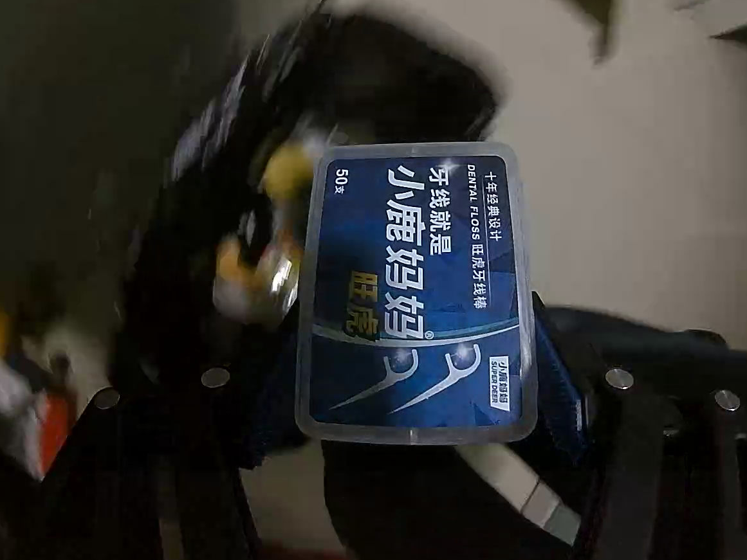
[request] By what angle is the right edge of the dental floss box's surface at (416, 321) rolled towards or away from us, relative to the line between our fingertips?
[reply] 4 deg towards.
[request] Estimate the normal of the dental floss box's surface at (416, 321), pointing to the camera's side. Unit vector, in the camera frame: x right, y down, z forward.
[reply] x=-0.16, y=-0.21, z=-0.96
